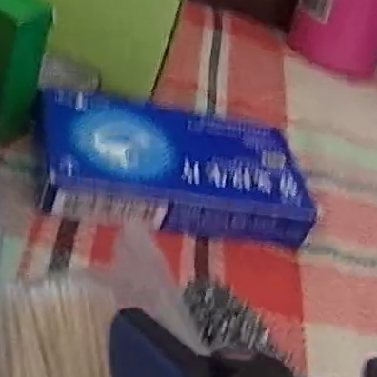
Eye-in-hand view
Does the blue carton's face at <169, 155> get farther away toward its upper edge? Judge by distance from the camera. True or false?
true
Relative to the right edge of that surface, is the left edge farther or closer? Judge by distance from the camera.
closer
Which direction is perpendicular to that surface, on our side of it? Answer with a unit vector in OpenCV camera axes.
x=0.35, y=-0.71, z=-0.60
